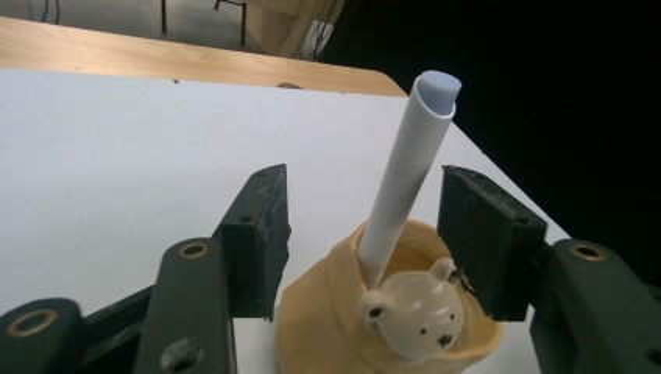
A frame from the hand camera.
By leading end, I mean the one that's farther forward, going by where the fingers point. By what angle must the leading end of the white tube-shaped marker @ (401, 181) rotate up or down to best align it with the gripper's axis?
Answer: Turn it 67 deg up.
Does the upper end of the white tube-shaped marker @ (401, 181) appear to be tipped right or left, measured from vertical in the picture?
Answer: Right.
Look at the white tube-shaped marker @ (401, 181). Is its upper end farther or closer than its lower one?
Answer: Closer.
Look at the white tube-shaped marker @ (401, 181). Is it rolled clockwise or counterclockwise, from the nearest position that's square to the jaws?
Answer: Clockwise.
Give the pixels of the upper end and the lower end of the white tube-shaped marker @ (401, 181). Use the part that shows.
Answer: (444, 73) and (361, 284)
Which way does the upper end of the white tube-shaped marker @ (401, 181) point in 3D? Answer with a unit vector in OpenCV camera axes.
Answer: [0.16, -0.74, -0.65]
